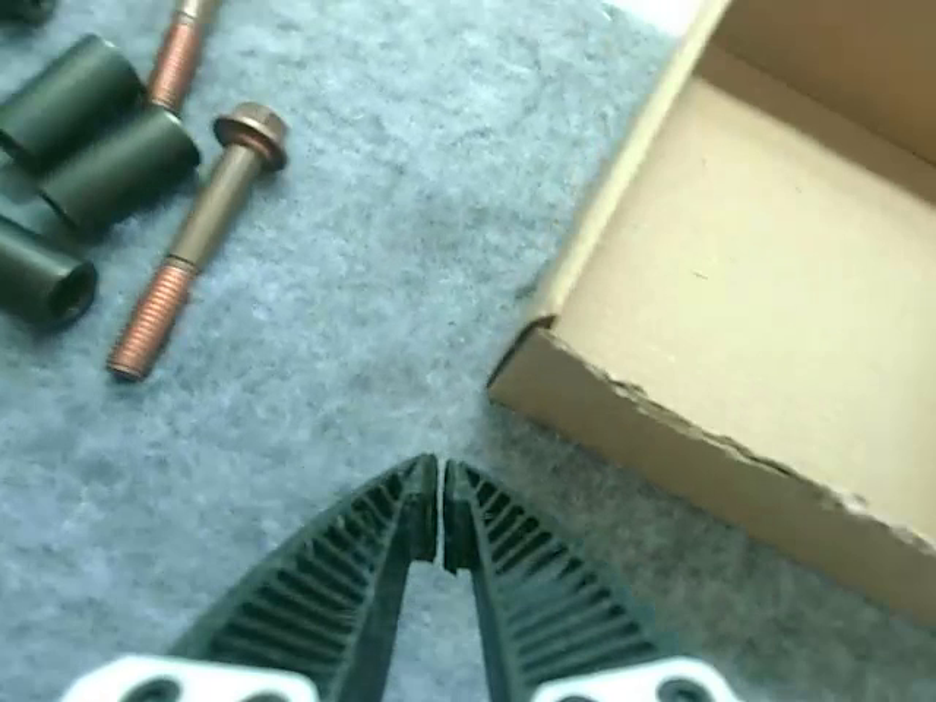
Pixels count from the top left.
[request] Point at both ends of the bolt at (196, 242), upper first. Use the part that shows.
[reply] (270, 109) and (119, 378)
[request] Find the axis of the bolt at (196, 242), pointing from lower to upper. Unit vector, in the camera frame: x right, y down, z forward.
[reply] (0.34, -0.89, 0.31)
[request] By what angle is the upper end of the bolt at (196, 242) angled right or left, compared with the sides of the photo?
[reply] 29° right
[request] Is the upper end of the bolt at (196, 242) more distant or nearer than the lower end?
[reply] more distant
